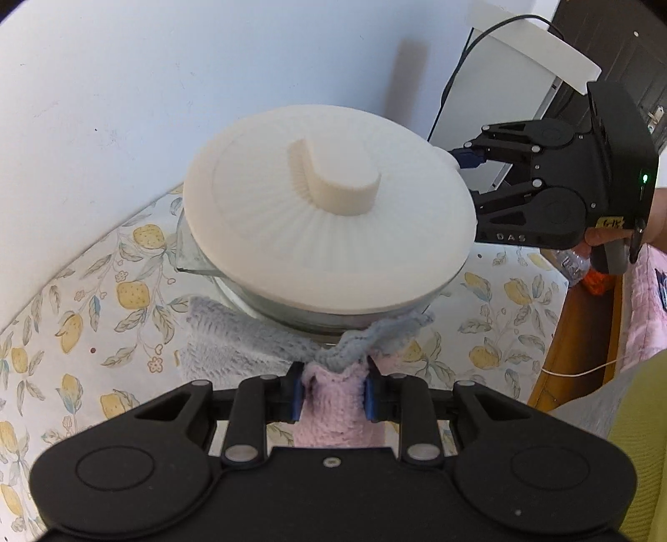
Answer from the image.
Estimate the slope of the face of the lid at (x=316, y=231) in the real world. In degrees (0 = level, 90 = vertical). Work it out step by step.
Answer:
Normal (right, down, forward): (0.16, -0.52, -0.84)
Up: (0.14, -0.52, -0.84)
Result: 1 deg.
